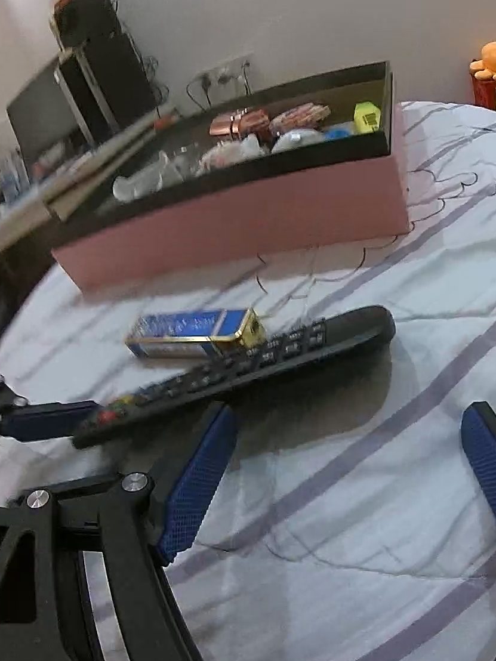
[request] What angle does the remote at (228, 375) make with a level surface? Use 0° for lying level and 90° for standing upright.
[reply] 0°
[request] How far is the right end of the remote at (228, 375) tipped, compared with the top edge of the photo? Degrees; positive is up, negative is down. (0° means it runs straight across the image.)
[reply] 20
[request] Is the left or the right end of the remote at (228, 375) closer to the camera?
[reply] Right
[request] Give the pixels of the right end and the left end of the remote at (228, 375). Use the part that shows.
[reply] (390, 313) and (69, 433)
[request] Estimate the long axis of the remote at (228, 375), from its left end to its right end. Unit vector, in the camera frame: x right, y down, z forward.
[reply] (0.90, -0.35, -0.26)
